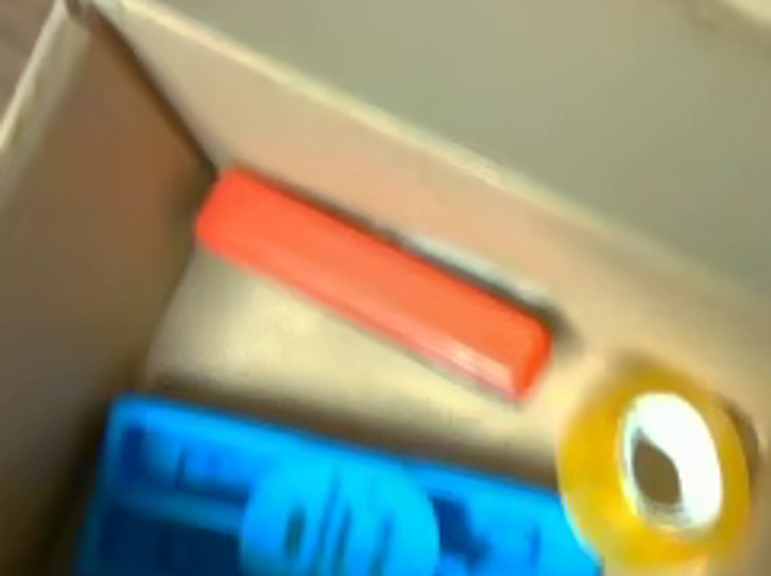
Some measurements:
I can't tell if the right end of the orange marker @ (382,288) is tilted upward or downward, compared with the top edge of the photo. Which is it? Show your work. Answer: Ends: right (541,369); left (207,199)
Result: Downward
